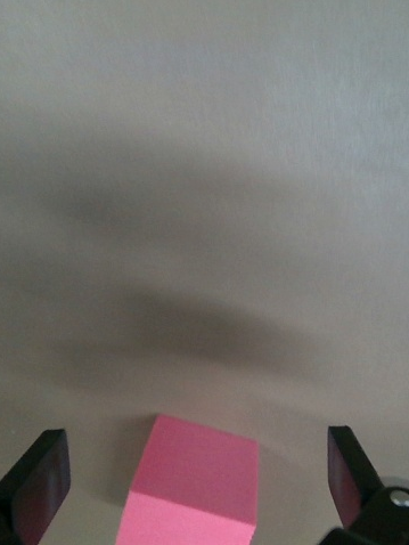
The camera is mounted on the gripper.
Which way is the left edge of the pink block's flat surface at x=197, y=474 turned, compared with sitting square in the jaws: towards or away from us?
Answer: towards
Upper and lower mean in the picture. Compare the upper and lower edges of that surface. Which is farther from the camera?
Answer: upper
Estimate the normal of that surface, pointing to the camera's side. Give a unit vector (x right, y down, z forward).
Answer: x=0.26, y=-0.93, z=-0.27
